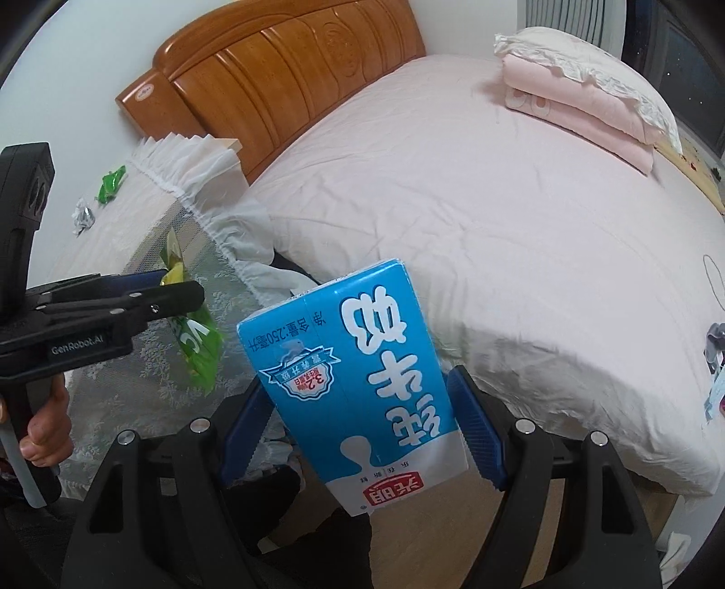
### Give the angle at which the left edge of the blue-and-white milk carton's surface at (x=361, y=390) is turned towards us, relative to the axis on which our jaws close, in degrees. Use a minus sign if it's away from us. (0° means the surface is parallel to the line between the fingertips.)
6

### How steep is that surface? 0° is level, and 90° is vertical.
36 deg

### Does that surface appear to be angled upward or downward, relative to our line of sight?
Downward

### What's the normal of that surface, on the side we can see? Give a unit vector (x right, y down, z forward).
(0.11, 0.10, -0.99)

